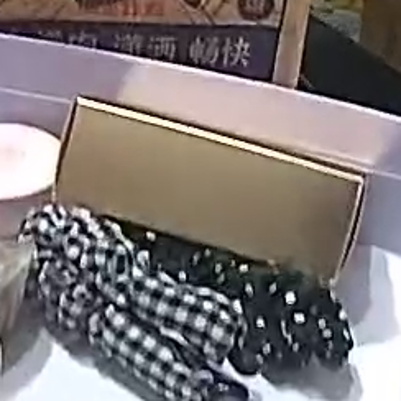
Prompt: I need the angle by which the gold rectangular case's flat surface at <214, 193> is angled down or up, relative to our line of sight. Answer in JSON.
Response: {"direction": "down", "degrees": 4}

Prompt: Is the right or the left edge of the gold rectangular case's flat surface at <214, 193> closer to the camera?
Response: The right edge

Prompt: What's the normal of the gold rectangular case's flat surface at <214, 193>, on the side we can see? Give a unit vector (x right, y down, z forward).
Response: x=-0.18, y=0.08, z=-0.98

